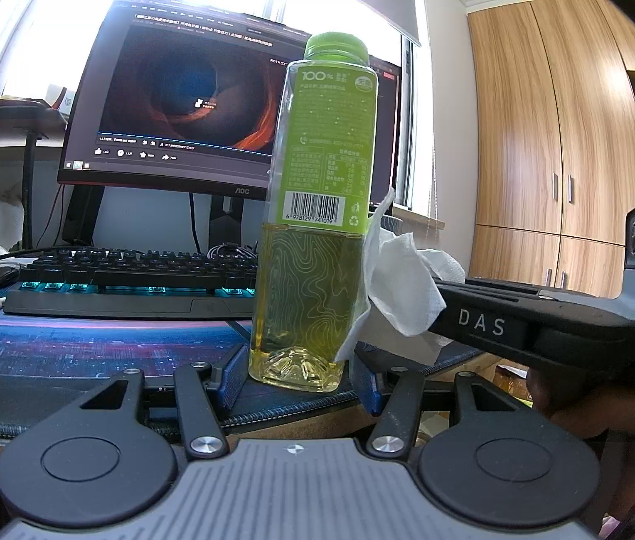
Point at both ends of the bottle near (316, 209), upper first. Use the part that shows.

(334, 32) and (294, 389)

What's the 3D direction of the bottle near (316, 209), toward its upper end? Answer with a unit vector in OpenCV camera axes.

x=0.12, y=-0.99, z=-0.11

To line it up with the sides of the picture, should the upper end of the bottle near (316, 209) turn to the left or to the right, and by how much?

Turn it left by 6 degrees

